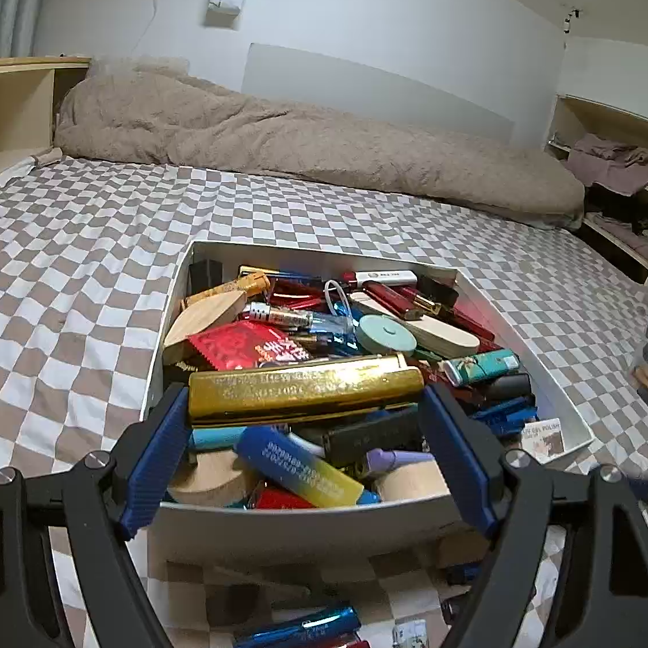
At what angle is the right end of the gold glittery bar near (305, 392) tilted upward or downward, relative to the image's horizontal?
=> Up by 7°.
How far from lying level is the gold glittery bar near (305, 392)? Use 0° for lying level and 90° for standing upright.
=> 14°.
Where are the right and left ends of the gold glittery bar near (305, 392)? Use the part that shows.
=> (422, 374) and (188, 403)
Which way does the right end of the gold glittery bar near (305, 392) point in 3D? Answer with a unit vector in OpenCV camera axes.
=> [0.99, -0.12, 0.10]
